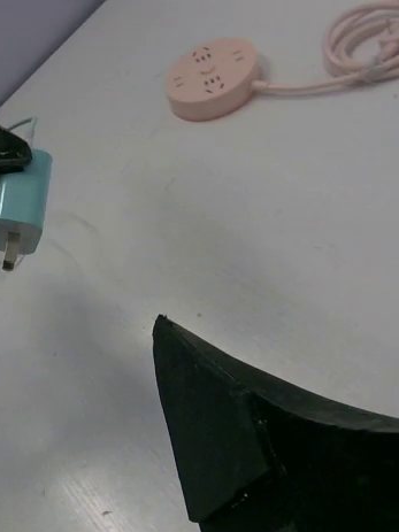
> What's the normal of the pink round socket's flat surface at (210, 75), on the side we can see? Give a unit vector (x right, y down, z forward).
[-0.22, -0.49, -0.84]
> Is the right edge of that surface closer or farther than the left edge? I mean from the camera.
closer
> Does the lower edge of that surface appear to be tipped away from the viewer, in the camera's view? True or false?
false
